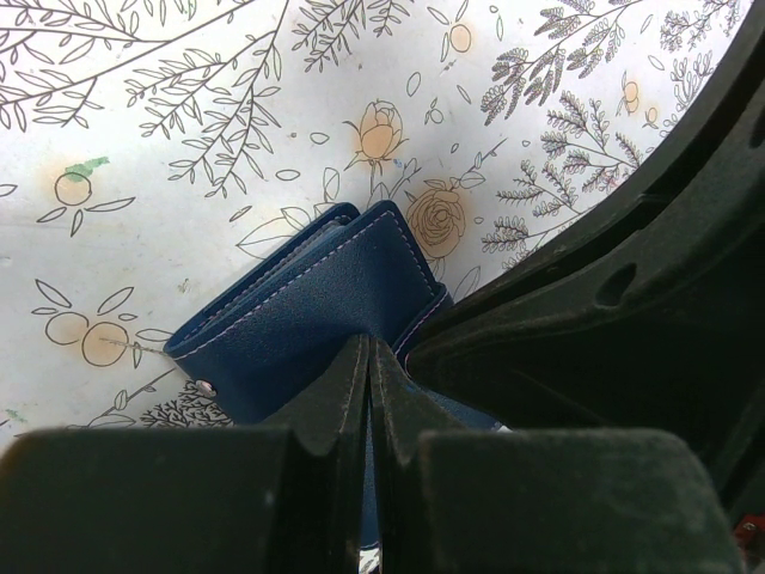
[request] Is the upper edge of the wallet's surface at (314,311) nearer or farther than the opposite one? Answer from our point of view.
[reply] Nearer
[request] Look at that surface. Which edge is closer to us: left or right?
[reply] The left edge
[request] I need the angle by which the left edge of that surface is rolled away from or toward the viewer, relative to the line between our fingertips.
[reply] 26 degrees toward the viewer
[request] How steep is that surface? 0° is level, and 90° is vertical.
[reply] 3 degrees
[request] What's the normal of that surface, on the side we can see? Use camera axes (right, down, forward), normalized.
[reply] (0.46, 0.18, -0.87)
